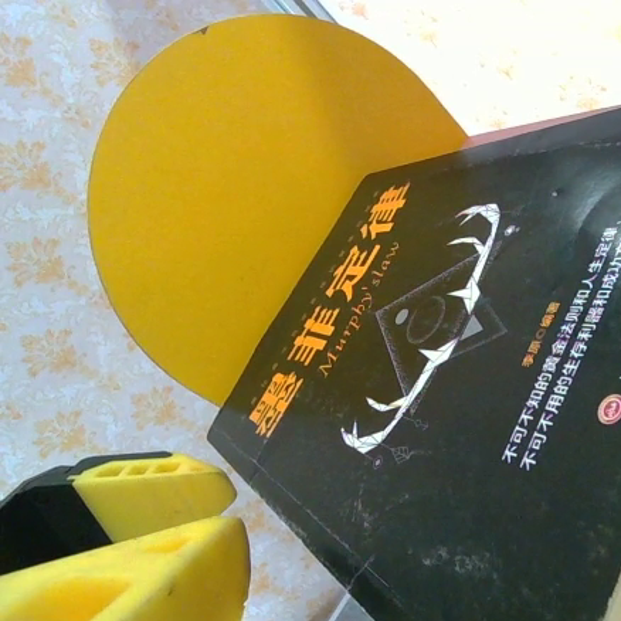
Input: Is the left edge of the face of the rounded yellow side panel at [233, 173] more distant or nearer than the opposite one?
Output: Nearer
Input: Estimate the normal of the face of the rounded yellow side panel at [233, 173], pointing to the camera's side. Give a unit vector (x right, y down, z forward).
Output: [0.32, 0.13, -0.94]
